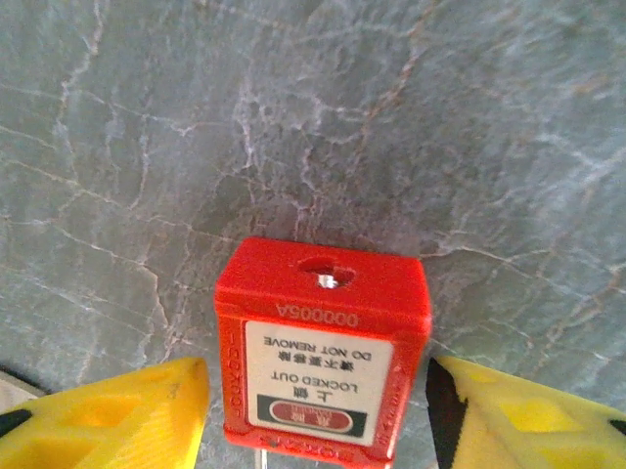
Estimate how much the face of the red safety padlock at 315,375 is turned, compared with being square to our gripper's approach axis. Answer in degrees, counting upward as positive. -2
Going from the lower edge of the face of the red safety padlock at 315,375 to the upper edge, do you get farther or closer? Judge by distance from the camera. Closer
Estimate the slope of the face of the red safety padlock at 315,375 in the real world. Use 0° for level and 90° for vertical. 0°
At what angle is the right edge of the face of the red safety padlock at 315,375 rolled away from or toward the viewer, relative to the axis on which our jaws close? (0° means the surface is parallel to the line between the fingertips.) 8° toward the viewer
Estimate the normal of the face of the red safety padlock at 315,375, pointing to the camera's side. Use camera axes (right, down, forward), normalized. (-0.15, 0.46, -0.88)
